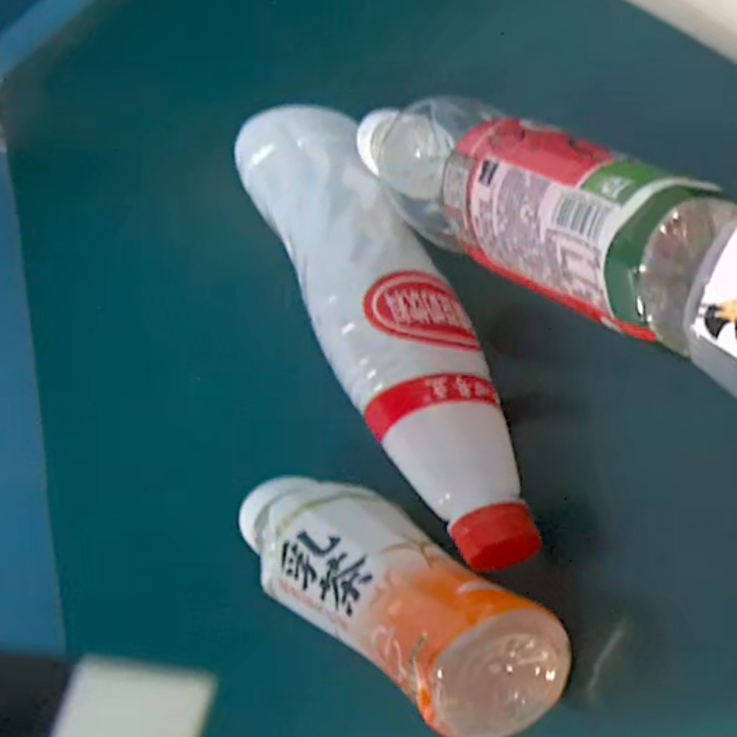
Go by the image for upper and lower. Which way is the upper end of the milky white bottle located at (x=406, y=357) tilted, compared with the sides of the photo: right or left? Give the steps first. Ends: upper (x=276, y=108); lower (x=514, y=564)
Result: Left.
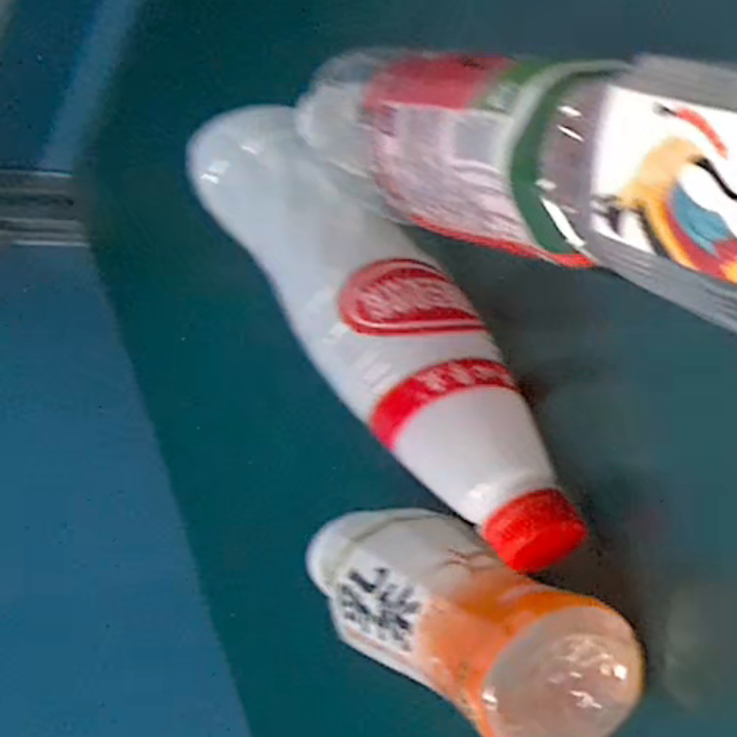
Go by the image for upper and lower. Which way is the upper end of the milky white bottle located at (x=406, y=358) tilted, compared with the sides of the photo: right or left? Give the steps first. Ends: upper (x=223, y=115); lower (x=559, y=559)
Result: Left.
